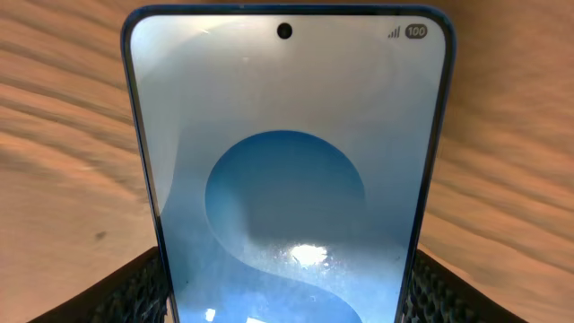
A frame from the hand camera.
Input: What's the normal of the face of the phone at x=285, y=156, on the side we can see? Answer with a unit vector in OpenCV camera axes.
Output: [-0.05, 0.35, -0.94]
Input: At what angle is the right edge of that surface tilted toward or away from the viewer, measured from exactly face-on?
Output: Toward the viewer by 3 degrees.
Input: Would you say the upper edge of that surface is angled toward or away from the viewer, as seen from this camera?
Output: Toward the viewer.
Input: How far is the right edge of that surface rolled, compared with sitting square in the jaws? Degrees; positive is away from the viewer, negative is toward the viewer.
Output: -2
